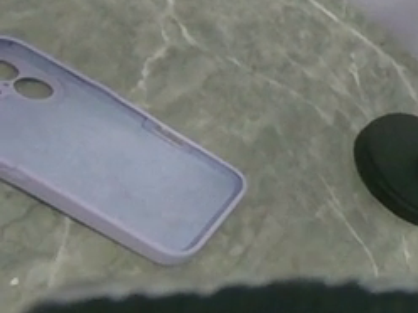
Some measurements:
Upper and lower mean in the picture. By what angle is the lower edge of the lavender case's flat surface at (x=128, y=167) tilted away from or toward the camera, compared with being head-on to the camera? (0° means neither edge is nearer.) 40 degrees toward
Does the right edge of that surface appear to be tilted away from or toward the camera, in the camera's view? Away
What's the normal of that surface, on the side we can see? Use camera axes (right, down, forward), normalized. x=0.43, y=-0.60, z=-0.68
